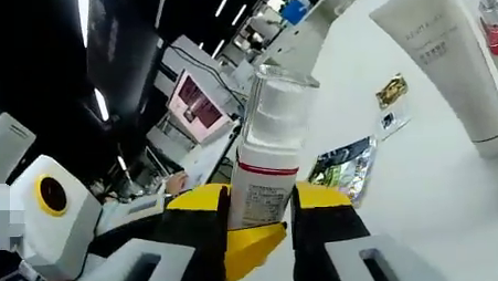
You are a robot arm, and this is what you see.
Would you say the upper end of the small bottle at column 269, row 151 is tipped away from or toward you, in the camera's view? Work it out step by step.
Ends: upper column 284, row 67; lower column 253, row 233
Axis, lower to upper (right, down, forward): [0.14, -0.92, -0.37]
Result: Toward me.
